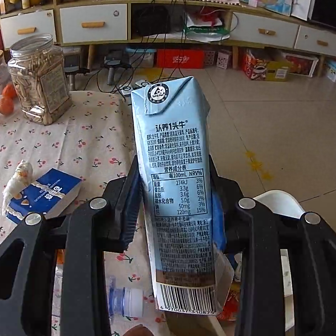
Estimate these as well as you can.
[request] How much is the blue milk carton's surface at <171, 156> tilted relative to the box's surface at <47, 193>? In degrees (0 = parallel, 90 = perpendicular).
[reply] 63°
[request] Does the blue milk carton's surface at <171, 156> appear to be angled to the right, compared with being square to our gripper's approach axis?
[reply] Nope
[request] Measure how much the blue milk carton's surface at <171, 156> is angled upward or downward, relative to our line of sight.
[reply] 0°
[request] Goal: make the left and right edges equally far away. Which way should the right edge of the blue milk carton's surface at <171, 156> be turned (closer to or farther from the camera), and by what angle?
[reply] Turn it 13° farther from the camera
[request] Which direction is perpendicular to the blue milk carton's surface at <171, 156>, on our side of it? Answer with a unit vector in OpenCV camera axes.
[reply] x=-0.25, y=0.05, z=-0.97
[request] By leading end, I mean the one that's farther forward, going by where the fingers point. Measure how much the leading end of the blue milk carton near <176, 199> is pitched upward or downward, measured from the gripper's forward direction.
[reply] 59° up
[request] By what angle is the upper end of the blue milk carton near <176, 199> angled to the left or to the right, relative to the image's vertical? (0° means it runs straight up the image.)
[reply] 5° left
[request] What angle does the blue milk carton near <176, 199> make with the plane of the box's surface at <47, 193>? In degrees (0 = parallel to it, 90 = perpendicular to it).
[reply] 56°
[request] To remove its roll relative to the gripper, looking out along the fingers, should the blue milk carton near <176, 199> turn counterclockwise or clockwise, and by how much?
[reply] Turn it 6° CW
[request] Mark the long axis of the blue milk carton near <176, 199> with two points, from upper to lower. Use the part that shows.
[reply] <166, 78> and <187, 317>
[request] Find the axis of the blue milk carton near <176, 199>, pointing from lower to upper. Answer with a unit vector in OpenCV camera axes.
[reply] x=-0.08, y=-1.00, z=0.00
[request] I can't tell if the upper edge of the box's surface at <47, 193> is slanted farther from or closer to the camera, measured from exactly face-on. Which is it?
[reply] Farther
